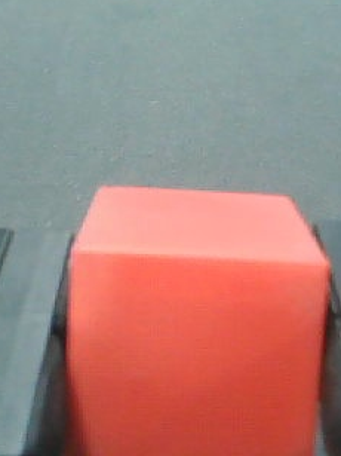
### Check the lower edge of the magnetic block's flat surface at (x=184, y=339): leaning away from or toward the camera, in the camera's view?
away from the camera

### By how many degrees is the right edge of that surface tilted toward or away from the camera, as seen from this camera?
2 degrees away from the camera

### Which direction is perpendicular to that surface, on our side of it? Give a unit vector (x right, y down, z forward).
[0.01, 0.39, -0.92]

